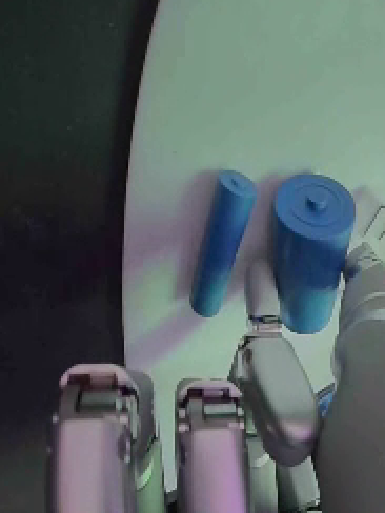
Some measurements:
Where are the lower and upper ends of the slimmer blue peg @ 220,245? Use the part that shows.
203,316 and 241,174
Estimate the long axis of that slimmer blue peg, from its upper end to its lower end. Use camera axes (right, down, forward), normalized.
(-0.19, 0.77, 0.61)
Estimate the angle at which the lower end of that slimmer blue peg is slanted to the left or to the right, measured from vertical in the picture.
15° to the left
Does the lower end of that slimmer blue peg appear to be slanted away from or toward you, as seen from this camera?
away from me
